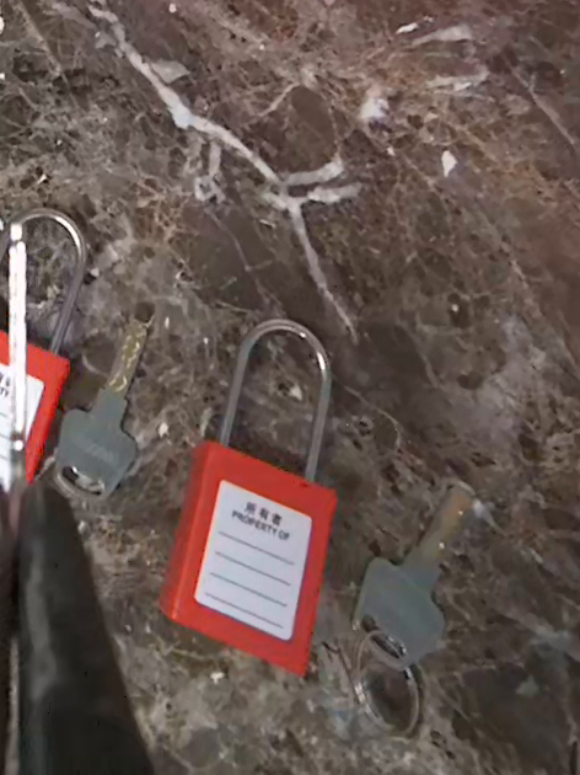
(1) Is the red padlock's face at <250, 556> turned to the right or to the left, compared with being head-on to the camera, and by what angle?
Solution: 15° to the right
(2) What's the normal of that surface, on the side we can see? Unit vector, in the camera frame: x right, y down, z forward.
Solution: x=0.31, y=-0.08, z=-0.95
